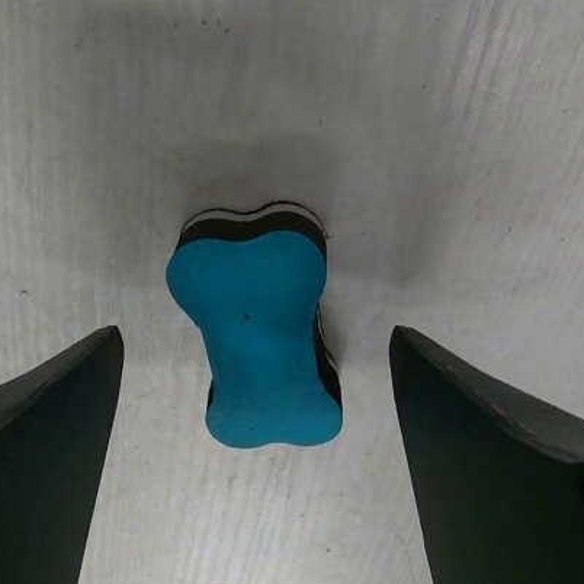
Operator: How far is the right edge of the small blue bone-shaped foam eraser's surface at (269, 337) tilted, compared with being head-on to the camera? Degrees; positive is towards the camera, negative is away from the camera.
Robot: 0
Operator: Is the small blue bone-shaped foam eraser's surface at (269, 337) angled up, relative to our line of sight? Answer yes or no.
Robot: no
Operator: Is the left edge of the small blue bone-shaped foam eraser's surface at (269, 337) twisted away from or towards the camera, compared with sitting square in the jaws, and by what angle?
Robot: away from the camera by 1 degree
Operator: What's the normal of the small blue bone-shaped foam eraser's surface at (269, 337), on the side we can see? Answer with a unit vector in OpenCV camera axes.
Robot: x=0.03, y=0.52, z=-0.85
